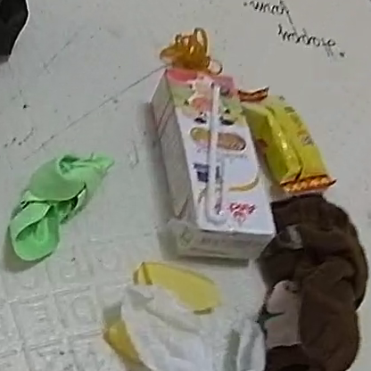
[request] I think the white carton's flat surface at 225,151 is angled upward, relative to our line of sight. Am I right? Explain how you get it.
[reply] Normal (right, down, forward): (0.33, -0.52, -0.79)
Result: yes
